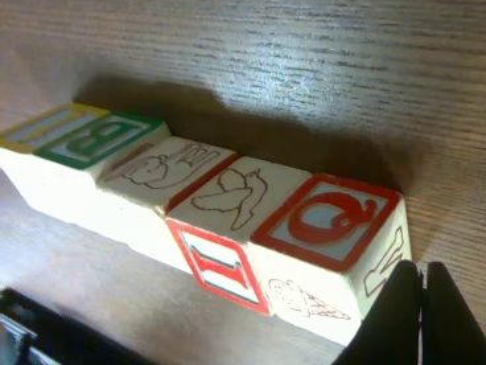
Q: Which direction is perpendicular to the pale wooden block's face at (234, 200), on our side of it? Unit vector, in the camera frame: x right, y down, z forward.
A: (-0.29, -0.77, -0.57)
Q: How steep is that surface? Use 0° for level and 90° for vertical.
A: 89 degrees
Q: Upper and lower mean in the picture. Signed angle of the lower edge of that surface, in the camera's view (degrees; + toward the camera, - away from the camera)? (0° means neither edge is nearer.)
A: 52
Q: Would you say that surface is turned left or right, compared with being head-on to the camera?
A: left
